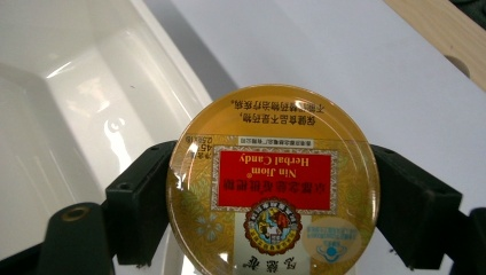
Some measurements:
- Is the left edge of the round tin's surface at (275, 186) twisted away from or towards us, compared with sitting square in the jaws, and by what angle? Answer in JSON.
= {"direction": "away", "degrees": 2}
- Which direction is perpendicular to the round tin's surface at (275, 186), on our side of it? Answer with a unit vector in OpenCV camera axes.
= [-0.02, -0.15, -0.99]
